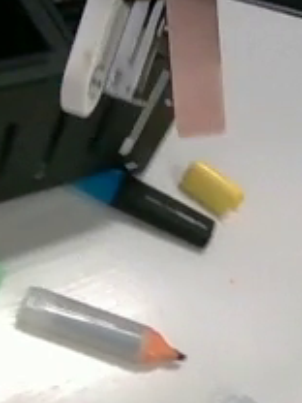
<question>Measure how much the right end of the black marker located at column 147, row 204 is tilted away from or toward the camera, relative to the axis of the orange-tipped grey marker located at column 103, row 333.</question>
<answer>1 degree away from the camera</answer>
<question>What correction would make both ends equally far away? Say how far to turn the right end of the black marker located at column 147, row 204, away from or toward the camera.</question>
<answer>turn it 7 degrees toward the camera</answer>
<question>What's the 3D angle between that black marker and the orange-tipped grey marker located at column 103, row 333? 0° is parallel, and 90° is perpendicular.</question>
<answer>6 degrees</answer>
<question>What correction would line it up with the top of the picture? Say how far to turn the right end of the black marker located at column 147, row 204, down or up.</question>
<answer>turn it 26 degrees up</answer>
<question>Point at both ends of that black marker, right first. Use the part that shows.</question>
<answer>column 211, row 236 and column 82, row 172</answer>
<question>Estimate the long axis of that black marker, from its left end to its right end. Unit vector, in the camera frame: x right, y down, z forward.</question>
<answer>x=0.89, y=0.44, z=0.13</answer>
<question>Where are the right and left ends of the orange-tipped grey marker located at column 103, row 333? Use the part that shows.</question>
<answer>column 183, row 360 and column 21, row 305</answer>
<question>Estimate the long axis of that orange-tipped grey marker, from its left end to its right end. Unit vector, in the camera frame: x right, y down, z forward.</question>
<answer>x=0.93, y=0.35, z=0.11</answer>
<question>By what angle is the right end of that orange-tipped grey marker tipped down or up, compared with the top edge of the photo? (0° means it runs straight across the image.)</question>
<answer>19 degrees down</answer>
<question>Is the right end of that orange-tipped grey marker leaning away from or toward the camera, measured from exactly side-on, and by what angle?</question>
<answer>6 degrees away from the camera</answer>
